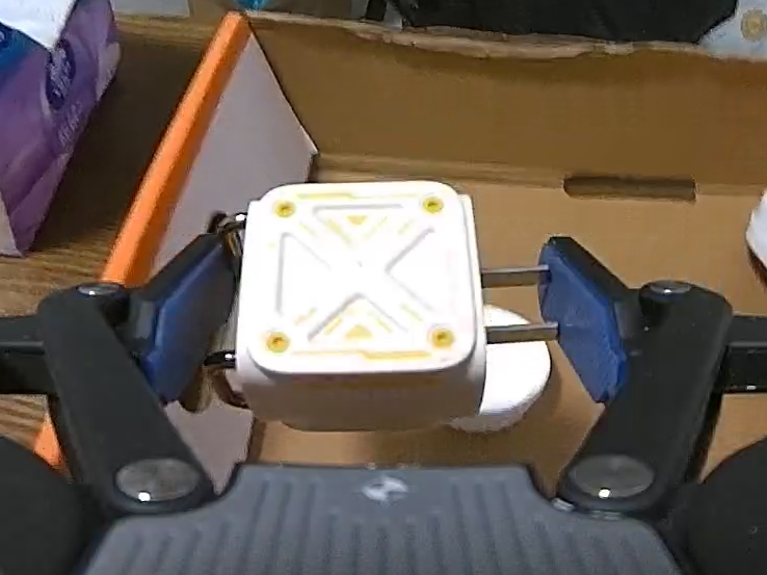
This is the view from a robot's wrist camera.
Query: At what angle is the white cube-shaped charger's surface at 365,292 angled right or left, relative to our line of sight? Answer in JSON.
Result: {"direction": "left", "degrees": 2}
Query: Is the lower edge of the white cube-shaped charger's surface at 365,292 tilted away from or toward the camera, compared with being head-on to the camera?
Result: toward
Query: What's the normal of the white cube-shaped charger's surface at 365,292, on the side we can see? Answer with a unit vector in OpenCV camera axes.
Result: [-0.02, -0.54, -0.84]
